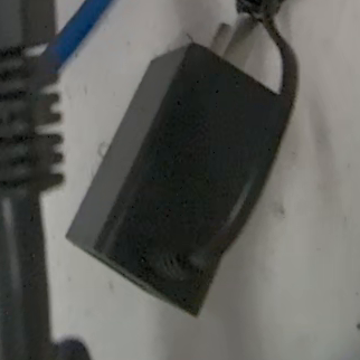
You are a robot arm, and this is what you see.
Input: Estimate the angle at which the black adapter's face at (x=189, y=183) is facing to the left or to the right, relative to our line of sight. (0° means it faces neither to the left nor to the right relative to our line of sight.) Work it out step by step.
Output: Normal (right, down, forward): x=0.30, y=-0.02, z=-0.95
Result: 18° right.
